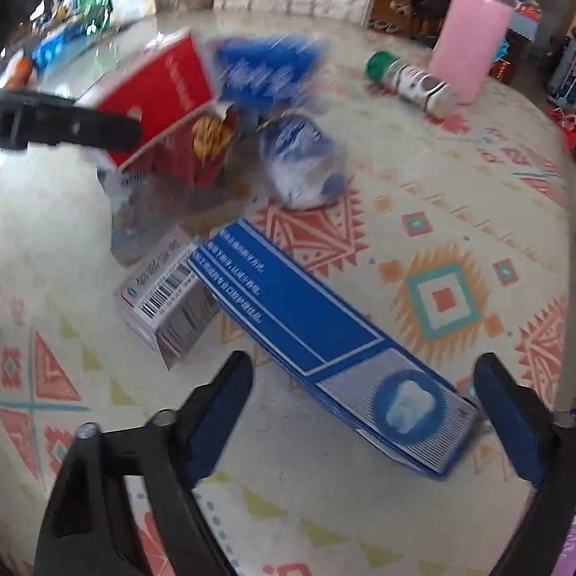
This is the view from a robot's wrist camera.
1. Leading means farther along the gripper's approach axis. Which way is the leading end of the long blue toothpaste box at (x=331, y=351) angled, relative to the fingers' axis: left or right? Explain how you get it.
Ends: left (x=208, y=235); right (x=465, y=454)
Axis, right to left (right, down, forward): (-0.71, -0.63, 0.31)
Fingers: (0.23, -0.31, 0.92)
Result: Left.
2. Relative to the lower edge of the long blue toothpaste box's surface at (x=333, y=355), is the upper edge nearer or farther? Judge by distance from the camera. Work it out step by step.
Normal (right, down, forward): (-0.04, -0.41, -0.91)
Result: Farther.
